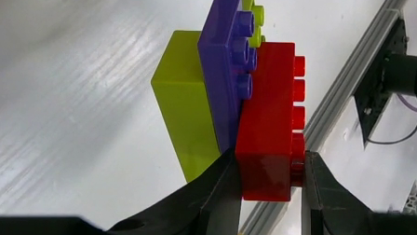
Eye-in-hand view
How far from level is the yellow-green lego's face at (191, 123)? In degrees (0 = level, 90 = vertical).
63°
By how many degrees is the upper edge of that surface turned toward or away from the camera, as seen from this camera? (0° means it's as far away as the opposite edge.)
toward by 46°
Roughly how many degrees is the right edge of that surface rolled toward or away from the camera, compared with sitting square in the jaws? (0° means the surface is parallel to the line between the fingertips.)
toward by 5°
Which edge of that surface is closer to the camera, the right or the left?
right
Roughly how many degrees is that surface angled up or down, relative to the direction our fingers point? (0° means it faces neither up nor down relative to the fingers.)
up by 8°
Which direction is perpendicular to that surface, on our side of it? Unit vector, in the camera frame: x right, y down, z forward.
[-0.24, 0.68, -0.69]
